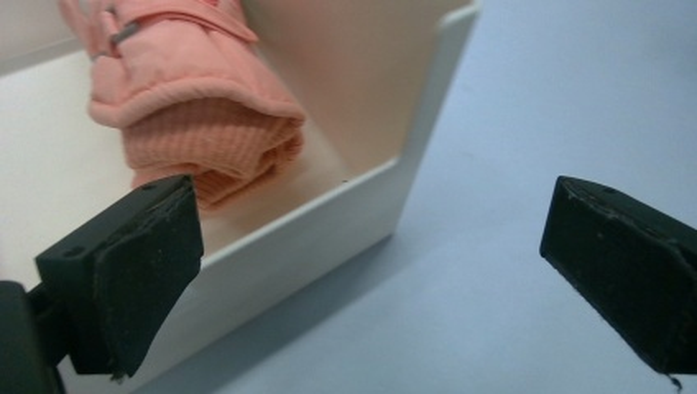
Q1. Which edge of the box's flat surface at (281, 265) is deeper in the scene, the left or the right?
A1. The right edge.

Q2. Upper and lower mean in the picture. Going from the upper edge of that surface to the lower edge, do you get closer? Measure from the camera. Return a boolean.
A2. False

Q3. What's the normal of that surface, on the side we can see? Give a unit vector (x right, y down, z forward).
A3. [0.55, 0.74, -0.40]

